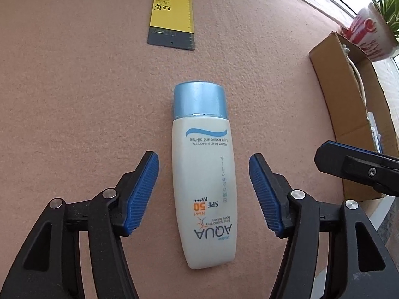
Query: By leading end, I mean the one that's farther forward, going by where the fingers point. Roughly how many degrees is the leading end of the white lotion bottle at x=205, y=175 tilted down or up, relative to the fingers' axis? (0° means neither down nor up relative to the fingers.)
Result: up by 55°
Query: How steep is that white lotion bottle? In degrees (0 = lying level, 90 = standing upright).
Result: 4°
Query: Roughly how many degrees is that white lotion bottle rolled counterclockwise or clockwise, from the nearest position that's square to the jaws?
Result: counterclockwise by 3°
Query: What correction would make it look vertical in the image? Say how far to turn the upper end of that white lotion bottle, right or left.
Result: turn it right by 3°
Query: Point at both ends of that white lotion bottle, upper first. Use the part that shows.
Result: x=201, y=80 and x=210, y=268
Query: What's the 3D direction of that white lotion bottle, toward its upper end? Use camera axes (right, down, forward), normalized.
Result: [-0.04, -0.99, 0.12]
